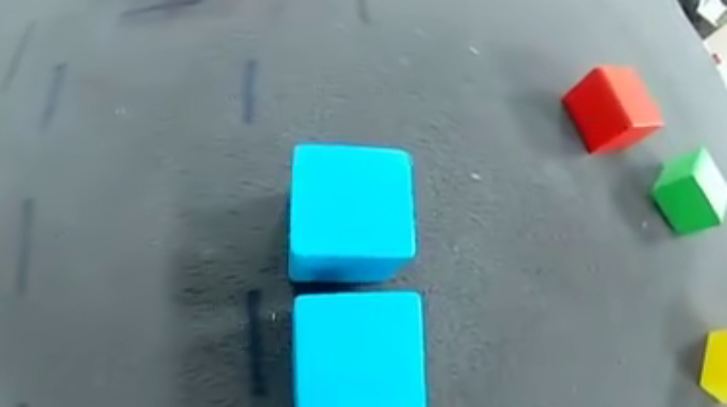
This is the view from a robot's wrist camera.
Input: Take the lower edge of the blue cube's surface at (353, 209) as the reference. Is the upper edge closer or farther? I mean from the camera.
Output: farther
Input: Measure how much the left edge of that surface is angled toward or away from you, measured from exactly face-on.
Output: toward me by 9 degrees
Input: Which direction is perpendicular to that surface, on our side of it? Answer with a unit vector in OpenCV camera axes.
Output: [0.17, -0.39, -0.91]
